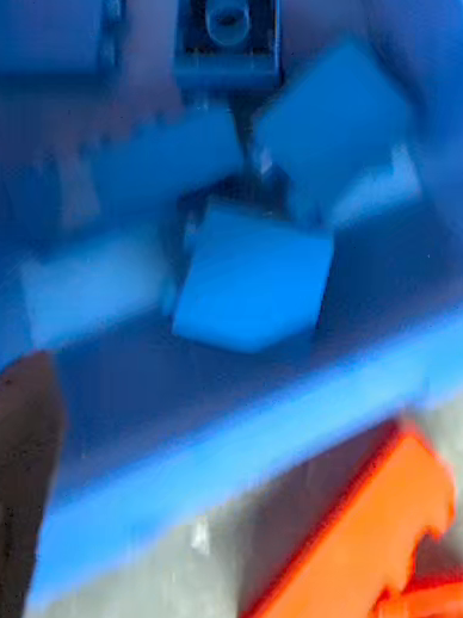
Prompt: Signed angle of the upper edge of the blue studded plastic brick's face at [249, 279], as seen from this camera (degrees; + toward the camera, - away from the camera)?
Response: -5

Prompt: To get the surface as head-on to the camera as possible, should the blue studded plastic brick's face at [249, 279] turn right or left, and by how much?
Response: Turn it right by 2°.

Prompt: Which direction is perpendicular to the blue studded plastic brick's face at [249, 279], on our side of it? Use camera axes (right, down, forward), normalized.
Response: (-0.06, -0.06, -1.00)

